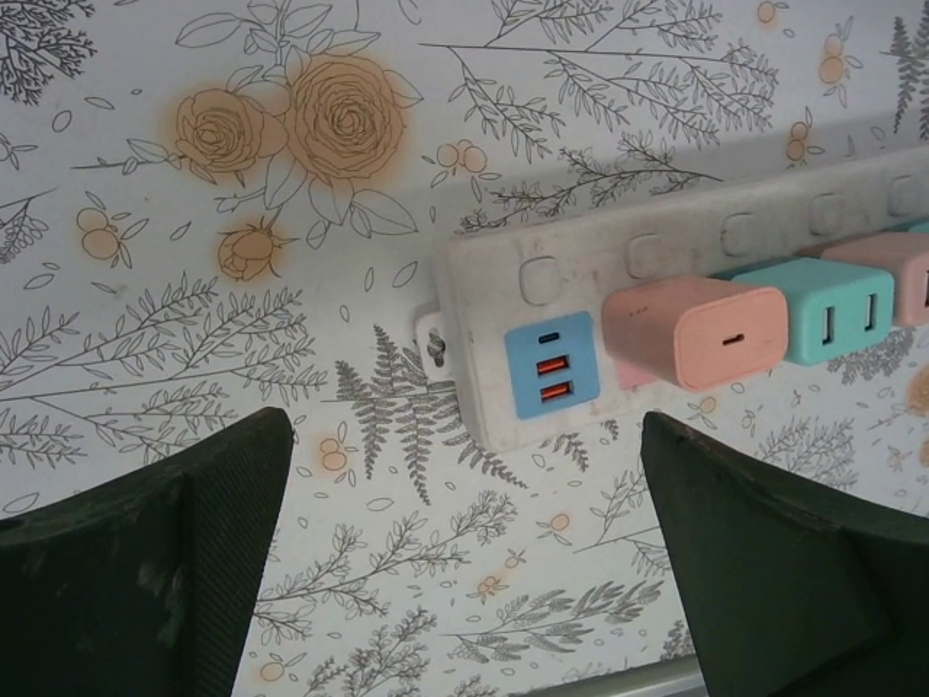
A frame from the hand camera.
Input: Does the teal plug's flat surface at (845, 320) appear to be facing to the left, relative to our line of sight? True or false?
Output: False.
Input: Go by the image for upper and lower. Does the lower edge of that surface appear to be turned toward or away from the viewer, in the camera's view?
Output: Away from the viewer.
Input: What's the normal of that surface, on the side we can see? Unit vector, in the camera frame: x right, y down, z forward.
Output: [0.31, 0.24, -0.92]
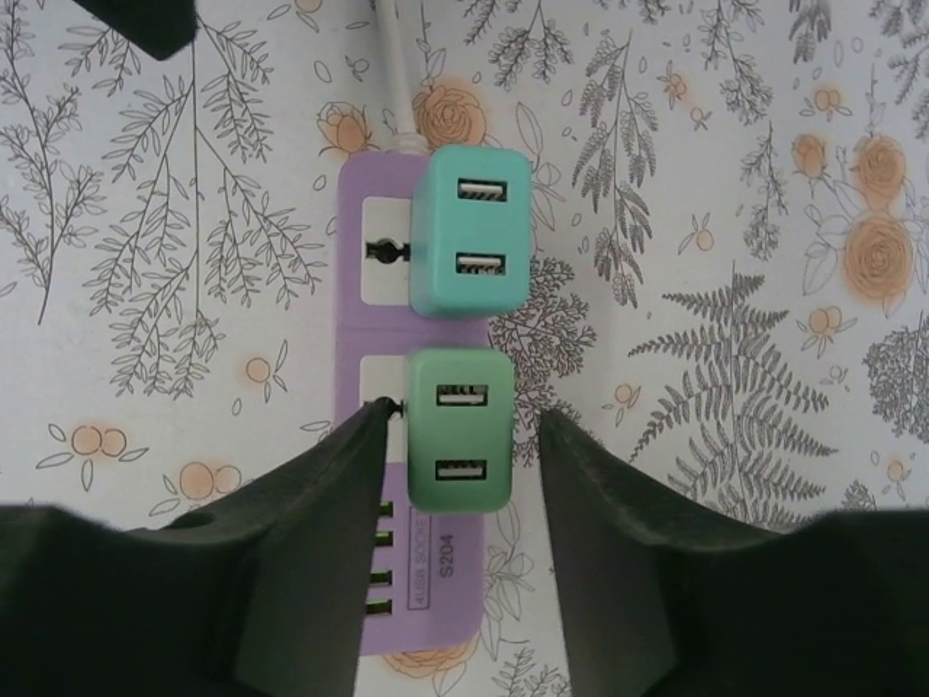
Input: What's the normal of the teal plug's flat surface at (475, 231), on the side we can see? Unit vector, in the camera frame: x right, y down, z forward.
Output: [0.21, 0.00, -0.98]
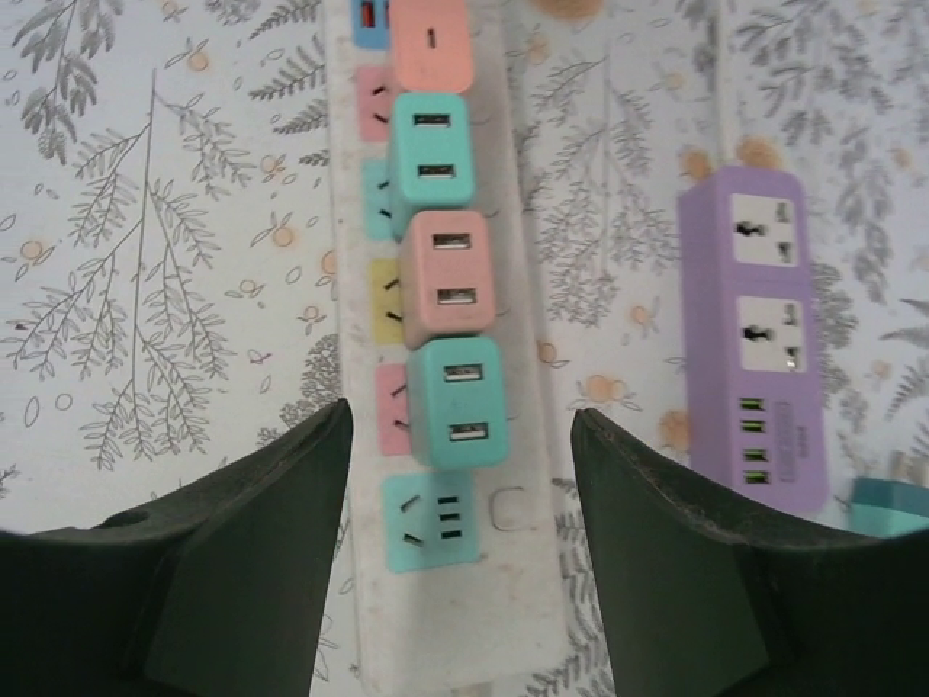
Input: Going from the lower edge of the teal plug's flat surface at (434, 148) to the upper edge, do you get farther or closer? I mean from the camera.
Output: Farther.
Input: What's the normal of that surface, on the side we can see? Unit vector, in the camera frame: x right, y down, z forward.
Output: [0.18, -0.16, -0.97]
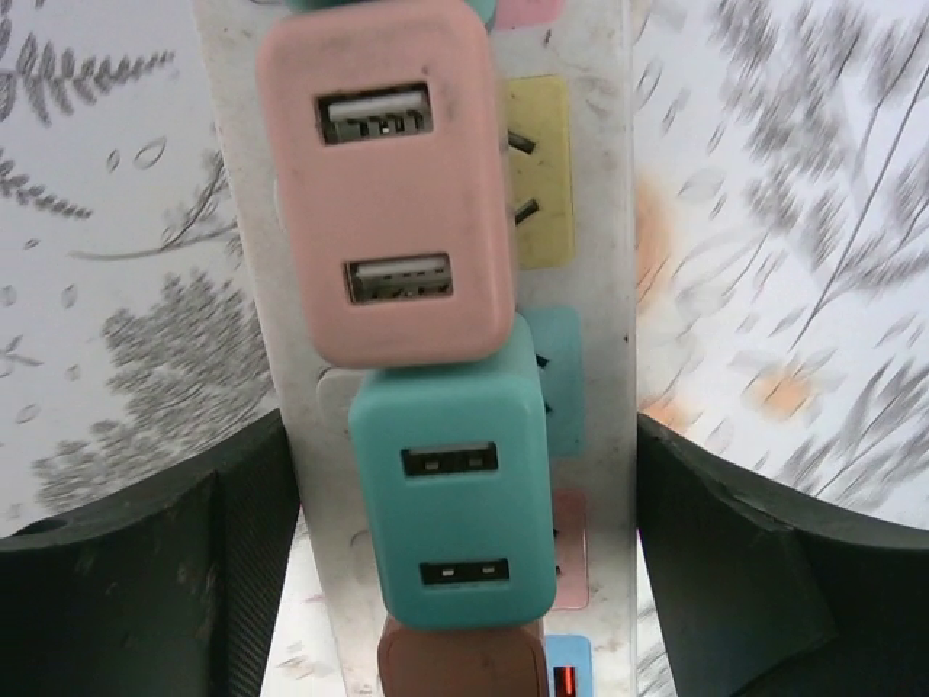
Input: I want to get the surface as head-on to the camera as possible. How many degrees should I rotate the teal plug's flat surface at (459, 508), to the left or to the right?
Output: Turn it 2° to the right.
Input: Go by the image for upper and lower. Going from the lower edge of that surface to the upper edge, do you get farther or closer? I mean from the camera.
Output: Closer.
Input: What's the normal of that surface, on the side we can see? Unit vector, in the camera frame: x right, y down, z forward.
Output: [-0.02, 0.27, -0.96]
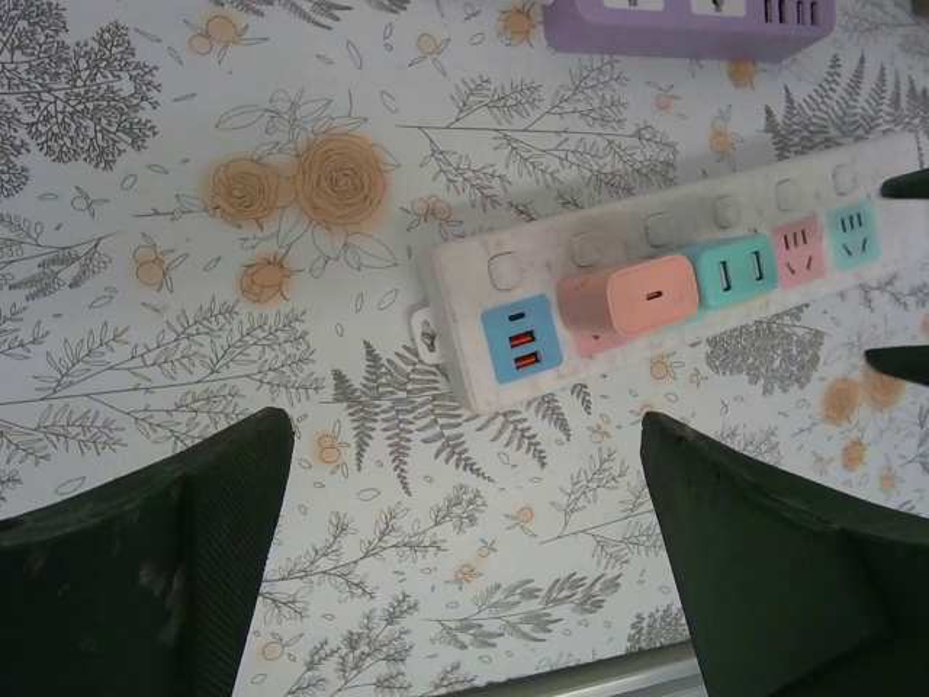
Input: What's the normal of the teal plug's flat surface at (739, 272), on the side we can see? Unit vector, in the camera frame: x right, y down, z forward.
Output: [0.32, 0.05, -0.95]
